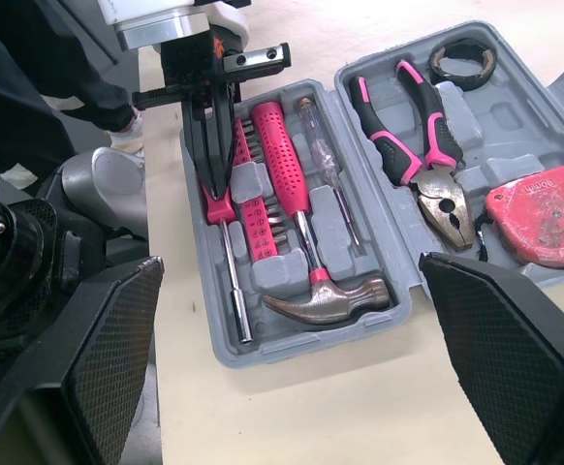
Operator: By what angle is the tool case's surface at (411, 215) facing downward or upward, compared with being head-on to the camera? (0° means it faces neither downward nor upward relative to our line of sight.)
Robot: upward by 27 deg
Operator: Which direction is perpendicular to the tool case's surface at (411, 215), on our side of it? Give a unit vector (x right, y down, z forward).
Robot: x=-0.17, y=-0.42, z=-0.89
